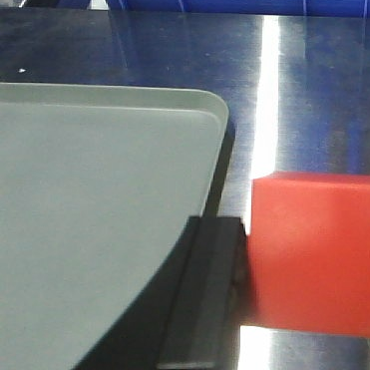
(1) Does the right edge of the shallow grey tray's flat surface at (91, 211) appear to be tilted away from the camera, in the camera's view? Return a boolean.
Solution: false
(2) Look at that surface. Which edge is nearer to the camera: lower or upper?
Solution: the lower edge
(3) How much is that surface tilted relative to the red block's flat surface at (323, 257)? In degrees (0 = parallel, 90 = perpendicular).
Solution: 49°
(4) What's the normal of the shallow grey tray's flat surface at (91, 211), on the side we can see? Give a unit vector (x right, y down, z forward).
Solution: x=-0.18, y=-0.63, z=-0.75
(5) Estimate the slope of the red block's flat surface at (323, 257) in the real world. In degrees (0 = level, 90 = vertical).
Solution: 51°
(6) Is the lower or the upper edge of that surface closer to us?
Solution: the upper edge
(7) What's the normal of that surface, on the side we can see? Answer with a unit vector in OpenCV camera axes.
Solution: x=-0.33, y=0.17, z=-0.93
